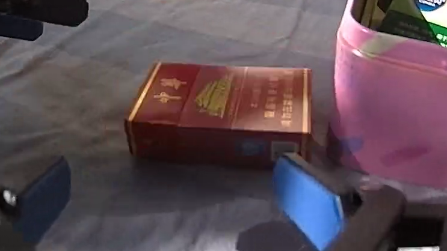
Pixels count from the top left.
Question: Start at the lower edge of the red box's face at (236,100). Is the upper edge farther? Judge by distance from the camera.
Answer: Yep.

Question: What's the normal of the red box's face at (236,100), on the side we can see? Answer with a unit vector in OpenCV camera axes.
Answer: (-0.09, -0.70, -0.71)

